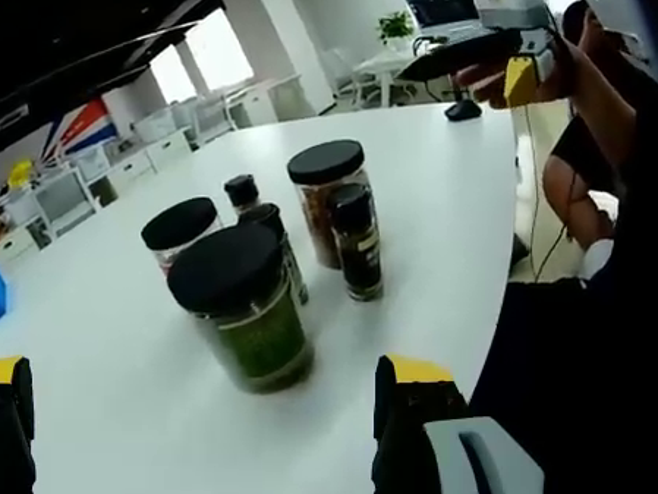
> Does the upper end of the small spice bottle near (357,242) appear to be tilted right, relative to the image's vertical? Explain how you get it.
Ends: upper (346,185); lower (366,300)
Result: no
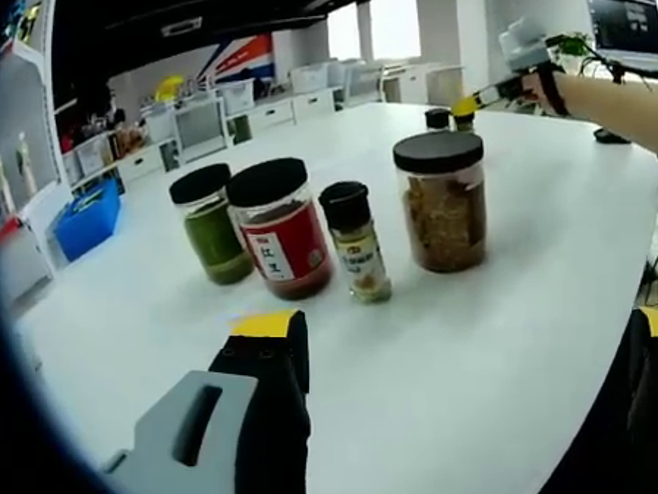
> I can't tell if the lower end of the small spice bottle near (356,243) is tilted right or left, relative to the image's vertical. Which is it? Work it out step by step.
Ends: lower (376,303); upper (340,182)
Result: right
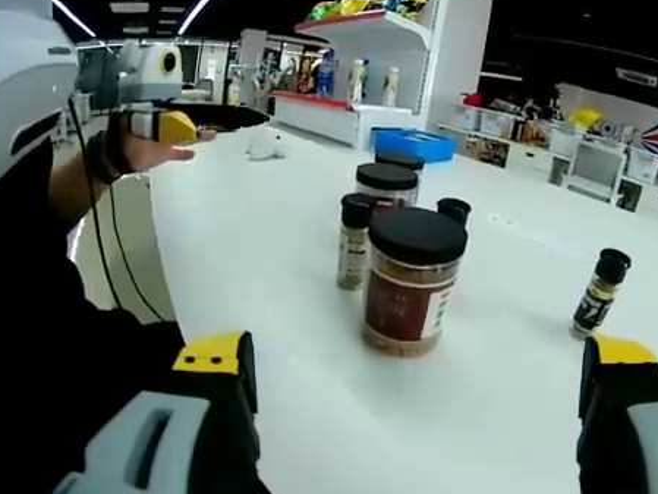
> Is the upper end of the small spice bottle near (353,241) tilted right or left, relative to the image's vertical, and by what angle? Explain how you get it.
Ends: upper (357,193); lower (352,290)
Result: right by 3 degrees
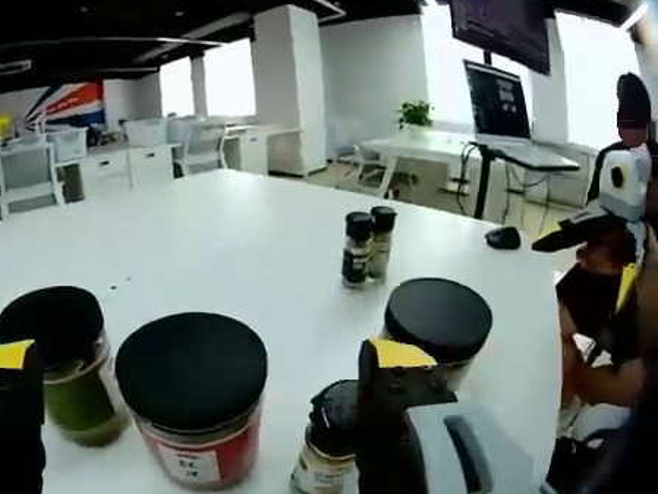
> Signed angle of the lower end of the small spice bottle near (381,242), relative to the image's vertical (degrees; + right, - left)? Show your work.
Ends: lower (375,278); upper (385,206)
Result: -8
